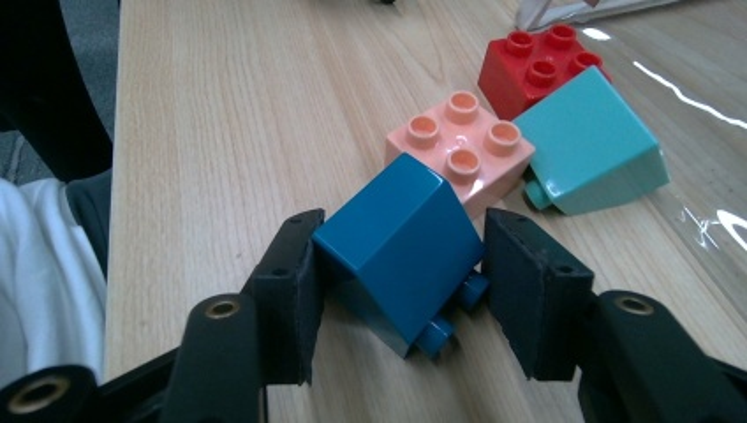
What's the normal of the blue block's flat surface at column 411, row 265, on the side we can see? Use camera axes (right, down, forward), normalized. [0.50, 0.09, -0.86]
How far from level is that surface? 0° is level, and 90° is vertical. 47°
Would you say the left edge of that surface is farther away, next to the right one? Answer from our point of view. No
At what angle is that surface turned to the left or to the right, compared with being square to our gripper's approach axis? Right by 30°
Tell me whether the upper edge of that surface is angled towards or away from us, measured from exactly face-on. Towards
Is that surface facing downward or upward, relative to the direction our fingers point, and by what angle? Up by 12°
